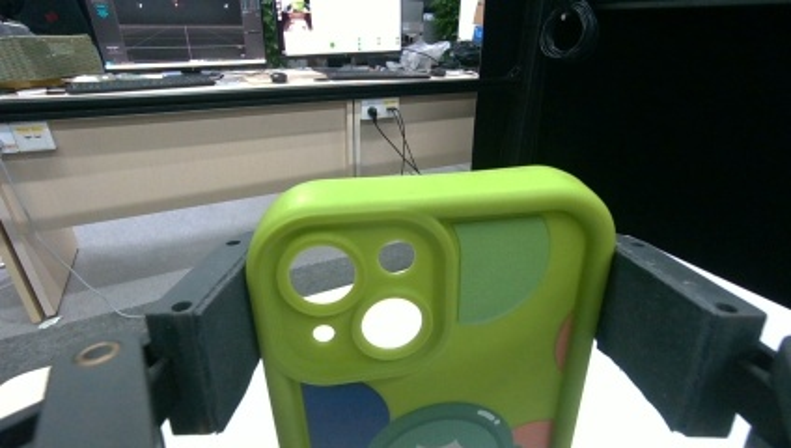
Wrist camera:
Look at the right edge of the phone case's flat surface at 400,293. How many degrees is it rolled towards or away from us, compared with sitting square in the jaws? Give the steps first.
Normal (right, down, forward): x=0.11, y=0.33, z=-0.94
Line between the fingertips: x=1.00, y=0.00, z=0.00
Result: away by 6°
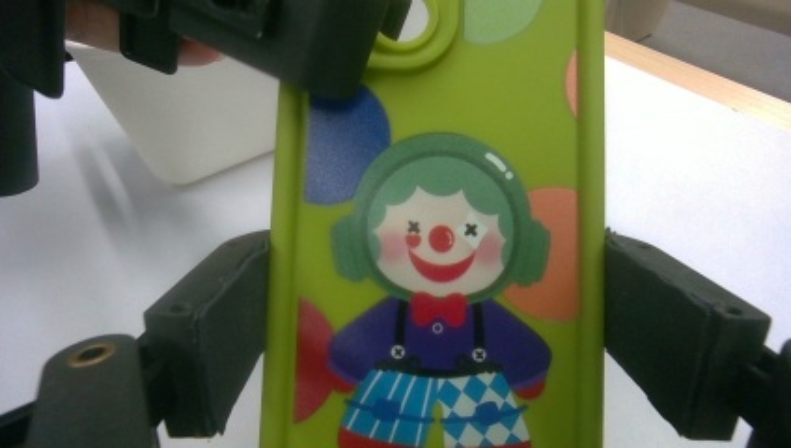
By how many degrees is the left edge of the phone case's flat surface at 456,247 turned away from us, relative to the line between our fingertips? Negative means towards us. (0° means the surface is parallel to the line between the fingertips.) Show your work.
Normal (right, down, forward): x=-0.01, y=-0.04, z=-1.00
Line between the fingertips: x=1.00, y=0.01, z=0.01
Result: 1
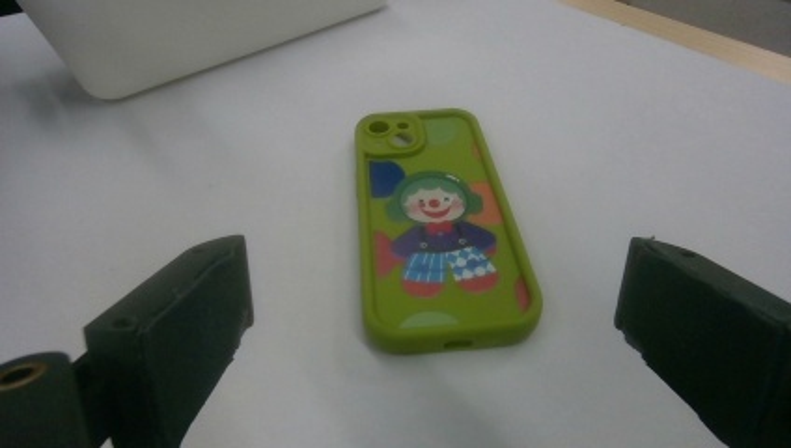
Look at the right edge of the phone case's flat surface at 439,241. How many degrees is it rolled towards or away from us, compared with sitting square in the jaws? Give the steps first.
Normal (right, down, forward): x=-0.03, y=-0.65, z=-0.76
Line between the fingertips: x=1.00, y=0.01, z=0.01
Result: towards by 2°
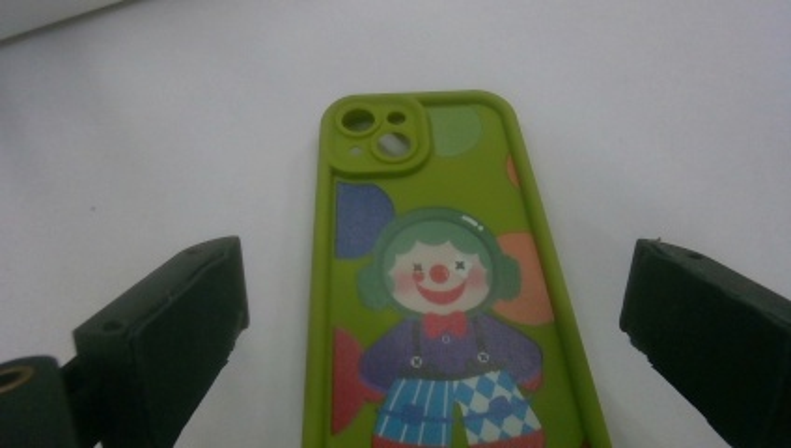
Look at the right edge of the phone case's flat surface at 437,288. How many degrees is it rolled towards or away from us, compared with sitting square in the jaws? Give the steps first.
Normal (right, down, forward): x=-0.02, y=-0.52, z=-0.86
Line between the fingertips: x=1.00, y=0.01, z=0.01
Result: towards by 2°
